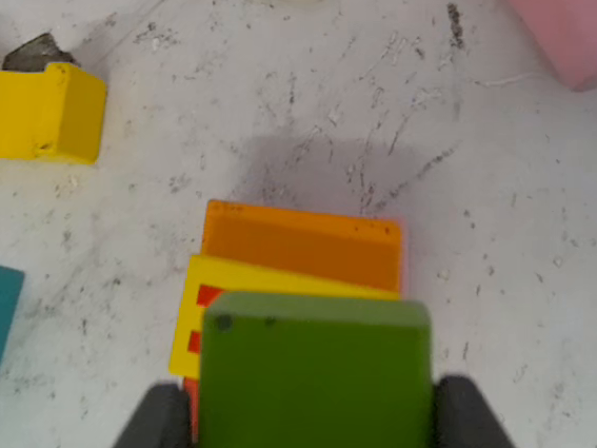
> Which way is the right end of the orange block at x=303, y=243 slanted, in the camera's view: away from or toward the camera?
toward the camera
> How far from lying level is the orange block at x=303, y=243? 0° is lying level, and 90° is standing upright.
0 degrees
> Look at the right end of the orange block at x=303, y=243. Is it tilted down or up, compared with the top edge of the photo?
down
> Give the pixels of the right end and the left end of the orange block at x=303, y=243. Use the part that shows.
x=404, y=260 and x=204, y=226
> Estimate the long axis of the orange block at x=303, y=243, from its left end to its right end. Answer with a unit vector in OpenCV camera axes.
x=0.97, y=0.14, z=-0.20
